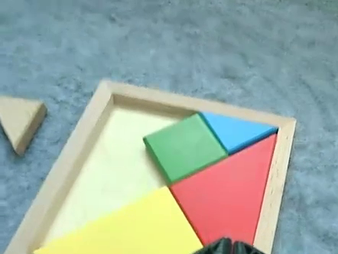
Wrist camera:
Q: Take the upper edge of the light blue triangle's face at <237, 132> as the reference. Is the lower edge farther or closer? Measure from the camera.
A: closer
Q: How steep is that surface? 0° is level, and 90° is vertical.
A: 2 degrees
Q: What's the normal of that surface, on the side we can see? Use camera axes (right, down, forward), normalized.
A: x=-0.12, y=-0.63, z=-0.76
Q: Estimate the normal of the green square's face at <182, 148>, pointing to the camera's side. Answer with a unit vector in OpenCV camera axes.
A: x=-0.13, y=-0.62, z=-0.77
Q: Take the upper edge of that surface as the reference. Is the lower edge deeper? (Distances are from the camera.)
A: no
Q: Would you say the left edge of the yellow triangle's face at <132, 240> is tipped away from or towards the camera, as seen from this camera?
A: away
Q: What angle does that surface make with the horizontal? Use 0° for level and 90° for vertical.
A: 1 degree
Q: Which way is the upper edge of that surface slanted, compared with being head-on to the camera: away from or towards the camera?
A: away
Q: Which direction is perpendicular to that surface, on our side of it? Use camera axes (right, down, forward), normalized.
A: x=-0.13, y=-0.61, z=-0.78
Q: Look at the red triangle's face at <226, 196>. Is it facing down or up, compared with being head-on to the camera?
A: up
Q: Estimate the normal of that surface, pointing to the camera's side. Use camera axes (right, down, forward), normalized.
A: x=-0.13, y=-0.61, z=-0.79
